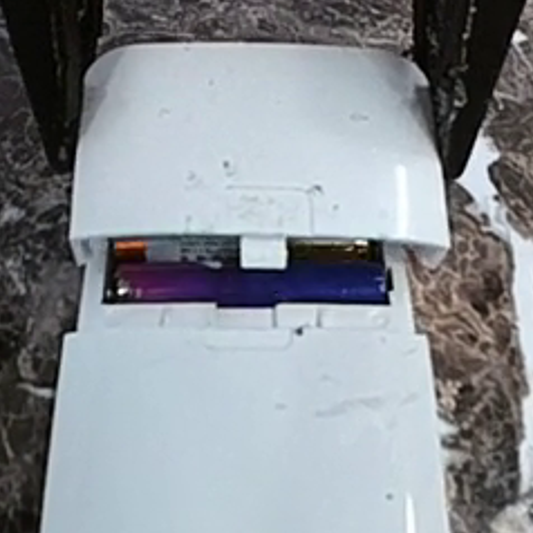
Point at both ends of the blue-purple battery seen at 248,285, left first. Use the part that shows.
110,287 and 386,287
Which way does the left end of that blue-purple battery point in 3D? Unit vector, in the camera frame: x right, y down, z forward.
x=-1.00, y=0.00, z=-0.04
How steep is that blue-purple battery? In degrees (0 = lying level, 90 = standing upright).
0 degrees
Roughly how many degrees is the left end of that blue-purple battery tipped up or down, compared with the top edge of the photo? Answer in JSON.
{"direction": "none", "degrees": 0}
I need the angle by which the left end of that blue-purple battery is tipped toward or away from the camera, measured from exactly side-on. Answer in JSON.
{"direction": "toward", "degrees": 1}
